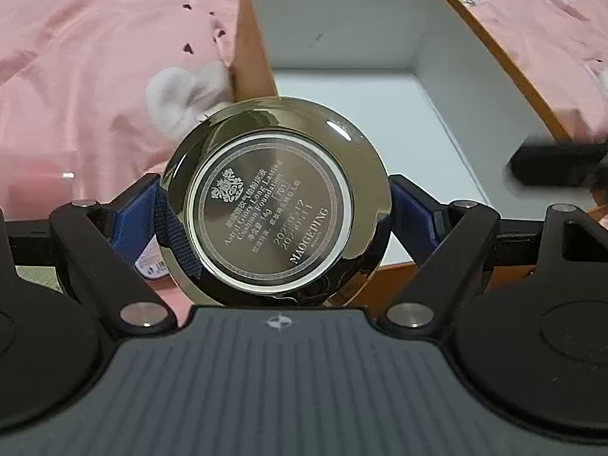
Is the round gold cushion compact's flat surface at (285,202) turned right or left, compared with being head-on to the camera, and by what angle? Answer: left by 4°
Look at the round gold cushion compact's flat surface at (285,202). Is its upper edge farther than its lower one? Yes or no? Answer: yes
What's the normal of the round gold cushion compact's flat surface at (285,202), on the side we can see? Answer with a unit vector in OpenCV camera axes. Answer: x=-0.03, y=-0.11, z=-0.99
